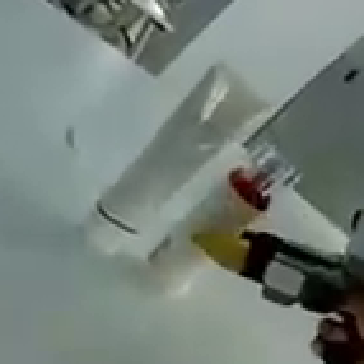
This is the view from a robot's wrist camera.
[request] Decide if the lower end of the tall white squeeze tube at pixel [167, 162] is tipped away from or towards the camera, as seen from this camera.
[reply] away
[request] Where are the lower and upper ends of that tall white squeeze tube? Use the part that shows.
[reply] [95, 244] and [242, 83]
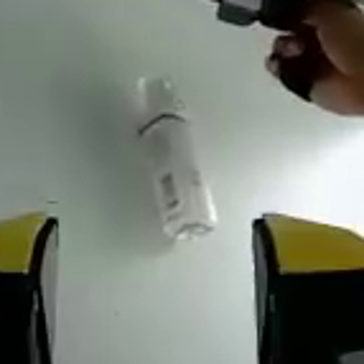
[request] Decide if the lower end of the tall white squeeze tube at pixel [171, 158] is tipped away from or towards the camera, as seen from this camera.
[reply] towards
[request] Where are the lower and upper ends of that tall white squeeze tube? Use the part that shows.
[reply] [192, 238] and [151, 77]
